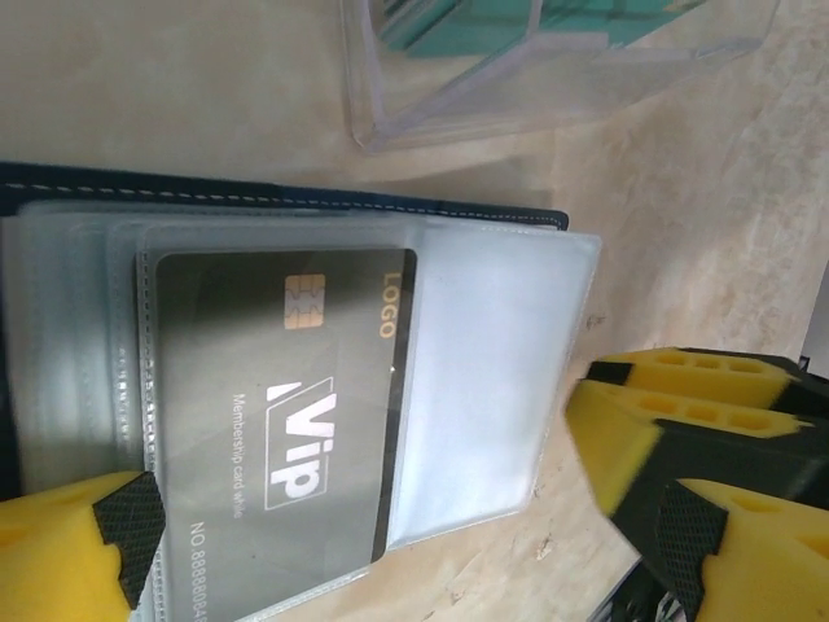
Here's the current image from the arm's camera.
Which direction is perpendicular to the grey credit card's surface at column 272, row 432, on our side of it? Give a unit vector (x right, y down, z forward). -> x=0.59, y=0.31, z=-0.74
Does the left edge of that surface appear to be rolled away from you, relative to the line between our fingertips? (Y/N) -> N
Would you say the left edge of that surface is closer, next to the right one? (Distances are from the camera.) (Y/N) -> Y
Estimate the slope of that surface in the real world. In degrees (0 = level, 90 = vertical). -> 5°
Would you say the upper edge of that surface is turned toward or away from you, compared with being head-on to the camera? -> toward
